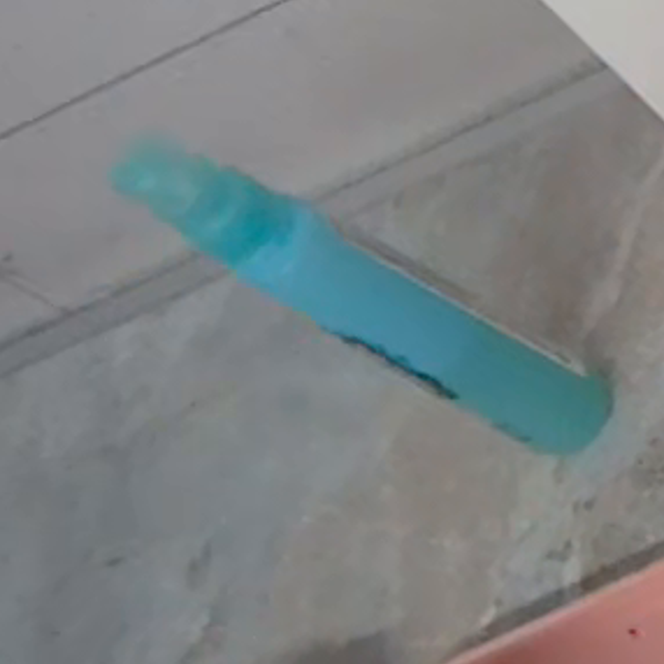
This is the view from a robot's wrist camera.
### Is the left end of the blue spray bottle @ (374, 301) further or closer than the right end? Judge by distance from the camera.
closer

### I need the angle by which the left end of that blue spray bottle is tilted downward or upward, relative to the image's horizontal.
up by 31 deg

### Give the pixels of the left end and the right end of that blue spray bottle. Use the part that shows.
(124, 153) and (598, 435)

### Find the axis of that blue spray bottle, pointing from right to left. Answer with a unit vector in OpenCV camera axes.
(-0.69, -0.43, -0.58)

